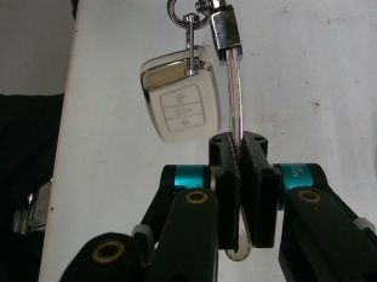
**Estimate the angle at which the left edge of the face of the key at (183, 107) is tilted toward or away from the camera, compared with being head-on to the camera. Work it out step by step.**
Normal (right, down, forward): (-0.01, 0.59, -0.81)
Result: 2° away

